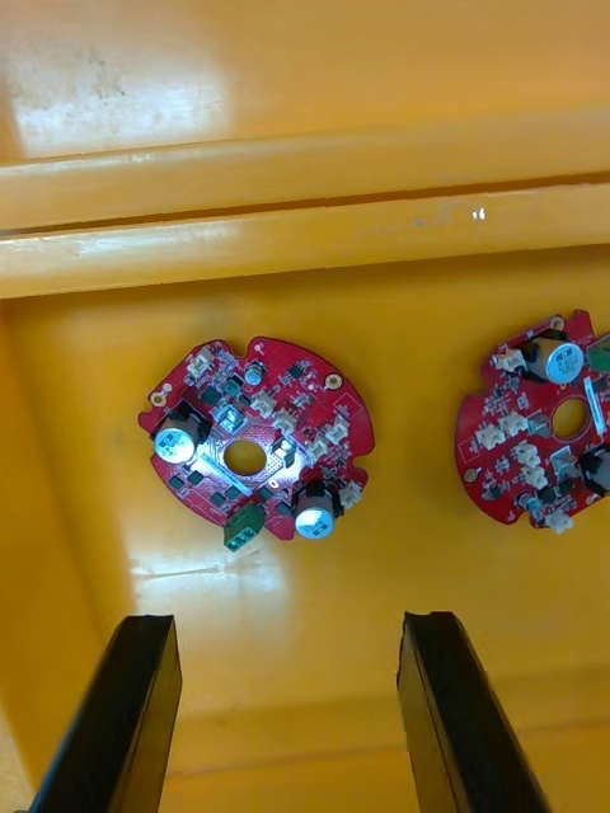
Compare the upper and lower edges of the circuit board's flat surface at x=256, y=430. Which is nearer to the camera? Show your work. Normal (right, down, forward): x=-0.01, y=0.42, z=-0.91
Result: upper
